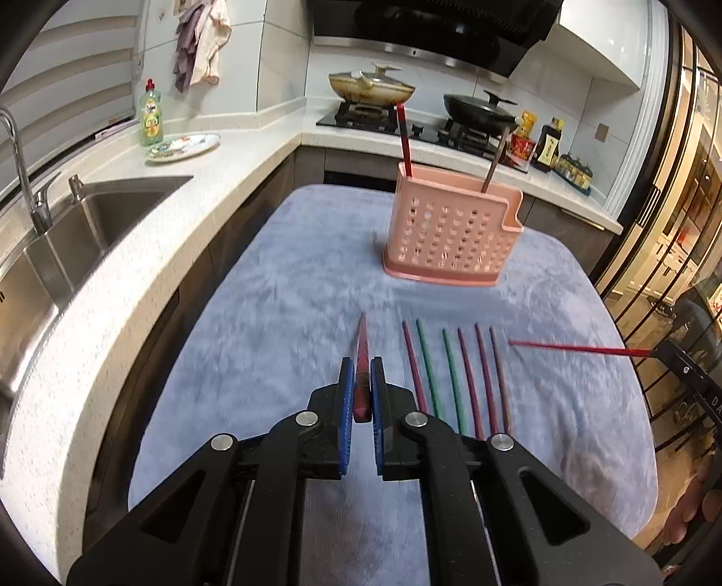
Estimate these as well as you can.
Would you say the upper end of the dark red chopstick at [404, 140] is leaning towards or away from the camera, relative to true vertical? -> towards the camera
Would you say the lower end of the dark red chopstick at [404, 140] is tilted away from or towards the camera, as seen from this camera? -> away from the camera
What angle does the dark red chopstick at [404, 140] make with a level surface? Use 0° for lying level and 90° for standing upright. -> 65 degrees
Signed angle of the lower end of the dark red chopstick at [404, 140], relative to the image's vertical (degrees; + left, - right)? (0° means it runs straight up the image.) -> -8
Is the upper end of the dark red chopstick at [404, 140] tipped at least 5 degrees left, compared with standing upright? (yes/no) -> yes
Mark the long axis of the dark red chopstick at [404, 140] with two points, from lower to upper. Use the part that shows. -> [409, 177] and [399, 104]
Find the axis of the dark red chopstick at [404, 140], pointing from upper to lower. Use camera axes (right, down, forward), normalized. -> x=0.20, y=0.47, z=0.86
